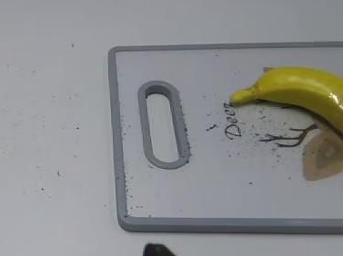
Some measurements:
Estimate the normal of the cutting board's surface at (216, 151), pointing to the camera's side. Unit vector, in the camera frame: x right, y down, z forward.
(0.14, -0.66, -0.74)

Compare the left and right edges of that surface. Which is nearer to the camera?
the left edge

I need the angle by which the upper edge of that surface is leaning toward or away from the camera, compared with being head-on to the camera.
40° away from the camera

